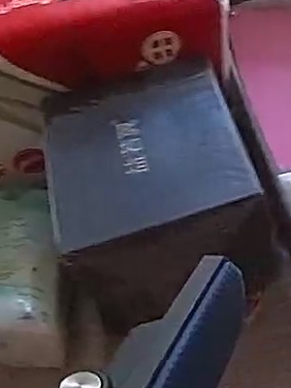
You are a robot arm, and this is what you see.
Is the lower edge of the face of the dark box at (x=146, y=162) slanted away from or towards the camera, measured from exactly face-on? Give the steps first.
Normal (right, down, forward): [-0.20, -0.55, -0.81]
Result: Towards.
